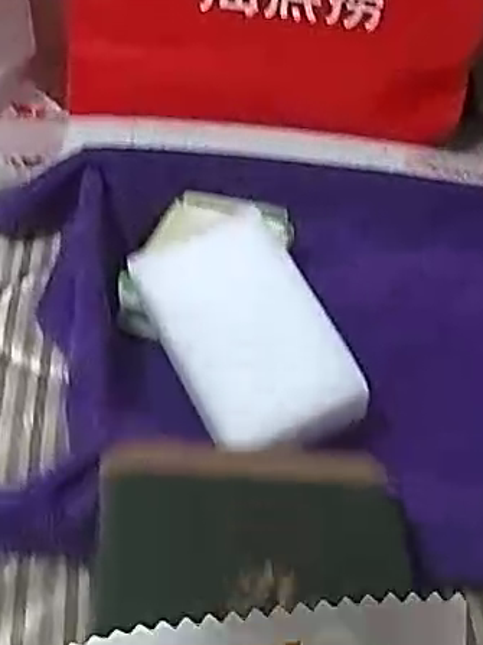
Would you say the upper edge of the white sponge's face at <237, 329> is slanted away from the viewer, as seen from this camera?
yes
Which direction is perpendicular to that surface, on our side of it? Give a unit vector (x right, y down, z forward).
x=-0.04, y=-0.48, z=-0.88
